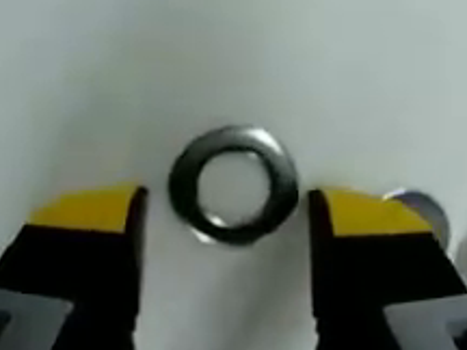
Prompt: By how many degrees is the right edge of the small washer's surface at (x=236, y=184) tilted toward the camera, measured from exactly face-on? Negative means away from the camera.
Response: -1

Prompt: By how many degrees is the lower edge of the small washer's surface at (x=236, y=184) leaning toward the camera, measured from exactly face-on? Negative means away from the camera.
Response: -9

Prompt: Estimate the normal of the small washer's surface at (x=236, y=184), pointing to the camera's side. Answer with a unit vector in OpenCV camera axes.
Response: (0.01, 0.14, -0.99)

